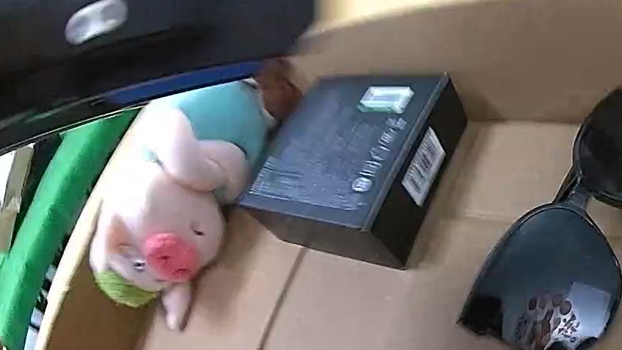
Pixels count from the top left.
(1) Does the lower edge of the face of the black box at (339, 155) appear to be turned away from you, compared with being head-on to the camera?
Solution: no
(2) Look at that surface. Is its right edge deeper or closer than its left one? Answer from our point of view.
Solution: closer
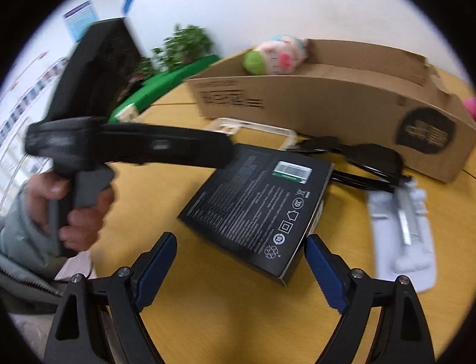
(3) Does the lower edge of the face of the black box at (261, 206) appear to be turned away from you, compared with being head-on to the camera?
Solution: no
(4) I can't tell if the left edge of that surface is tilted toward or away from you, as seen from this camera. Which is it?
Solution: away
